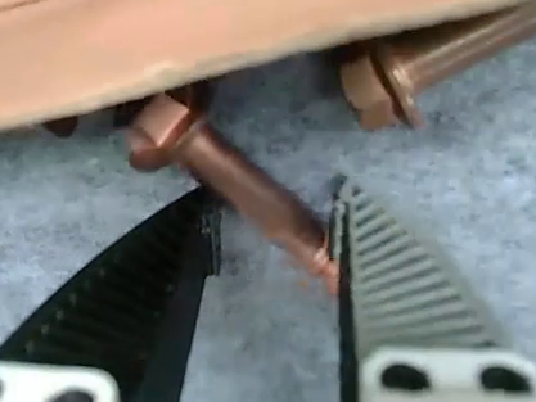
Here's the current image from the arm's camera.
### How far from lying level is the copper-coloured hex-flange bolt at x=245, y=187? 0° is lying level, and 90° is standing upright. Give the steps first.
Ends: left x=143, y=108; right x=350, y=269
Axis, right to left (right, down, forward): (-0.74, -0.57, -0.35)
Up: (-0.02, 0.59, -0.81)
Result: 3 degrees.

